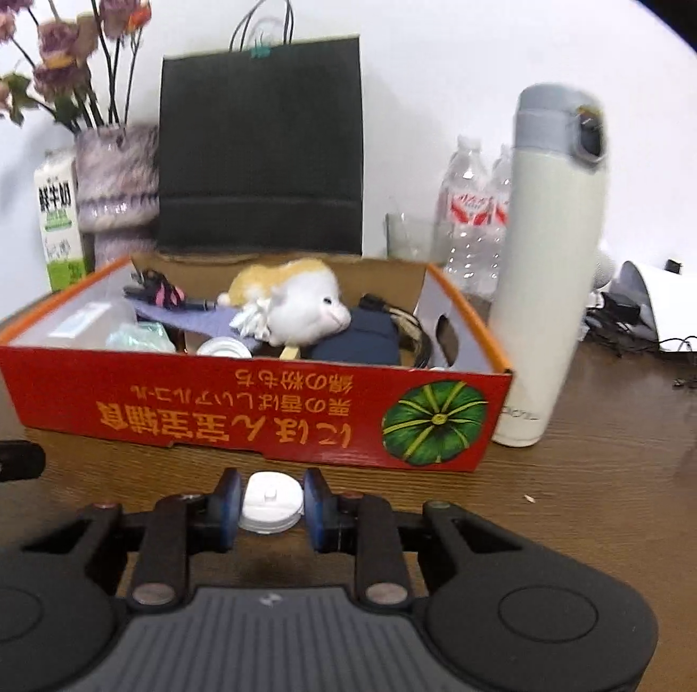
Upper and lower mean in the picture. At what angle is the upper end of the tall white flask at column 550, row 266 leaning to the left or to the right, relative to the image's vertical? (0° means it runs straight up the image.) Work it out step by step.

Ends: upper column 546, row 83; lower column 515, row 447
Result: right by 5°

